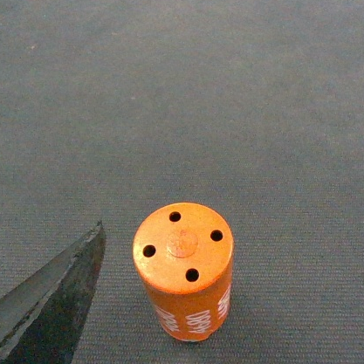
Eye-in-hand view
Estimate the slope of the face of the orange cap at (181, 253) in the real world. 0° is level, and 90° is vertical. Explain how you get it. Normal (right, down, forward): x=-0.03, y=-0.64, z=-0.77
Up: x=-0.06, y=-0.66, z=-0.75
Result: 2°
